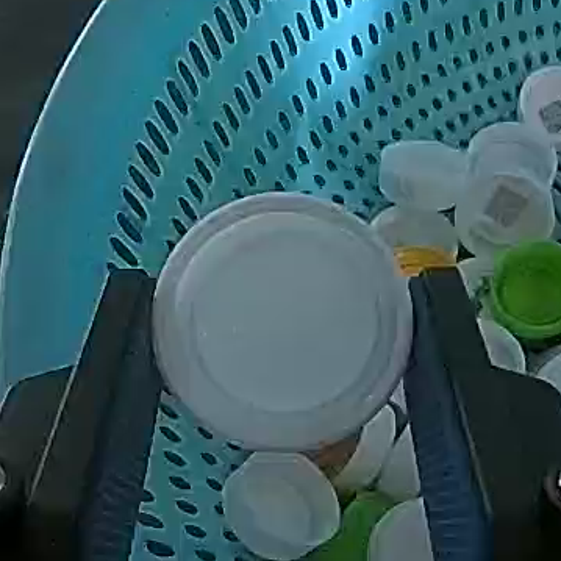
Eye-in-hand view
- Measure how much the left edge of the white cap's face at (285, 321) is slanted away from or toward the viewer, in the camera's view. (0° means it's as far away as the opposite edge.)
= 1° toward
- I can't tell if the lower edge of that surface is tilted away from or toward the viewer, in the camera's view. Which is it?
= toward
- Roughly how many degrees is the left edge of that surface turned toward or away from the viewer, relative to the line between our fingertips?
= 0°
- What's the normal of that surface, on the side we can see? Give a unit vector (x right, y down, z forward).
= [0.02, -0.35, -0.93]
